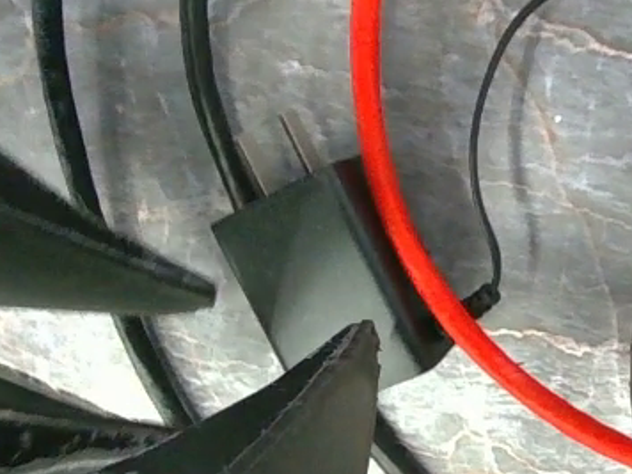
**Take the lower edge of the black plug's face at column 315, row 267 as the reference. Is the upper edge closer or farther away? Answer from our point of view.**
Closer.

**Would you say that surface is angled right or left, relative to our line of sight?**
Left.

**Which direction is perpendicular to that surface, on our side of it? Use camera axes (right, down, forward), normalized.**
[-0.46, 0.20, -0.86]

